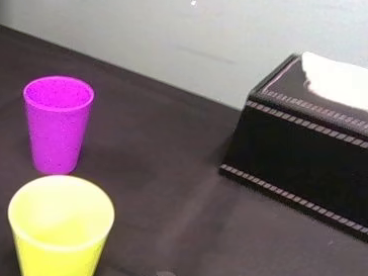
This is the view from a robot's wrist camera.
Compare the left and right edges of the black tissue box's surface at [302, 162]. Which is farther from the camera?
Left

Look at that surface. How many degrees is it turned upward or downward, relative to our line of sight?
Down by 28°

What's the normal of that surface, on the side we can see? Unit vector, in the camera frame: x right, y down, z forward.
x=-0.44, y=0.42, z=-0.80

